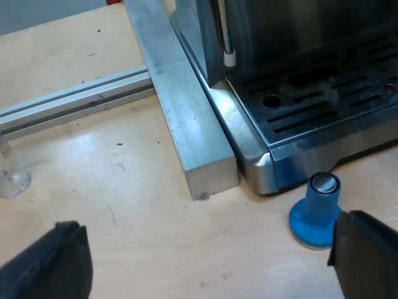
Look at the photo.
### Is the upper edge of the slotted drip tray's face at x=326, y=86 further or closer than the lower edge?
Further

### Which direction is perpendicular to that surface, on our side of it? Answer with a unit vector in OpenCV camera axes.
x=-0.14, y=-0.65, z=-0.74

